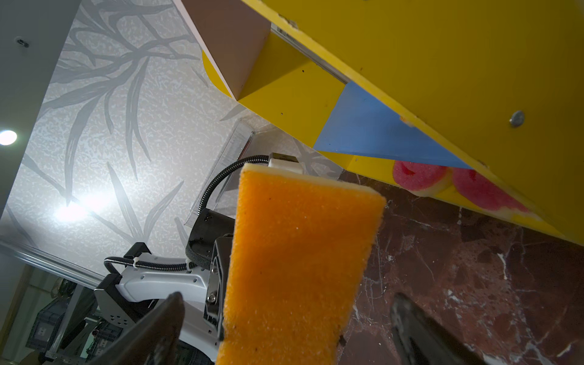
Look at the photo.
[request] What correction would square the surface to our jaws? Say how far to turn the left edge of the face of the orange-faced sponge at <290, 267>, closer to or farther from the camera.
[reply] Turn it 2° farther from the camera.
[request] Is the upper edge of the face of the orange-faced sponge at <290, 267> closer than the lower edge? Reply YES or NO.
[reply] YES
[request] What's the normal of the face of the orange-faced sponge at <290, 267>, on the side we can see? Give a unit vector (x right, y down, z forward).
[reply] (0.07, 0.21, -0.97)
